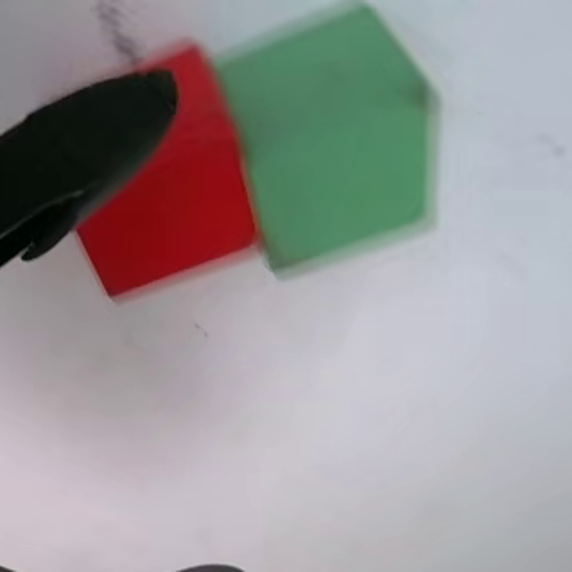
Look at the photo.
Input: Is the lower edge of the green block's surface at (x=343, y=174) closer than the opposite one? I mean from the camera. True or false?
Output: false
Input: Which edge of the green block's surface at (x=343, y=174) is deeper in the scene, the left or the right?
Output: right
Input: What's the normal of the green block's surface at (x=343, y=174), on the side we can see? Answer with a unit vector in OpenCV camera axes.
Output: x=0.27, y=0.68, z=-0.68
